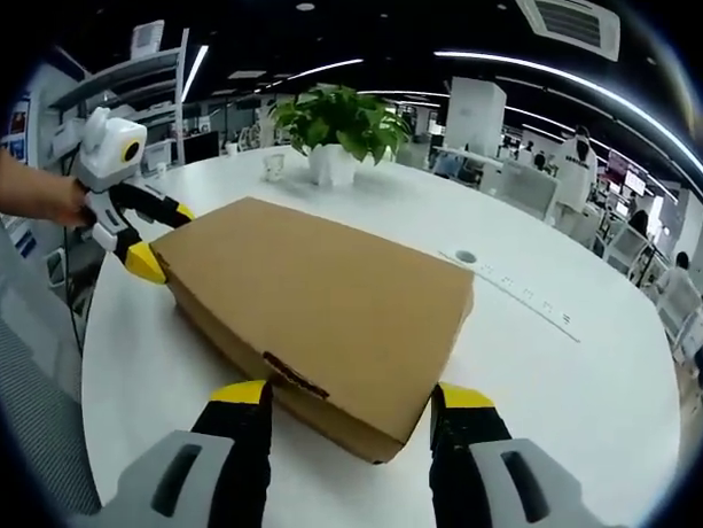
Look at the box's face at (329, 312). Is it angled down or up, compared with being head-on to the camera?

up

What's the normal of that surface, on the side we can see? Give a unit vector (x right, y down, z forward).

(0.04, -0.82, -0.58)

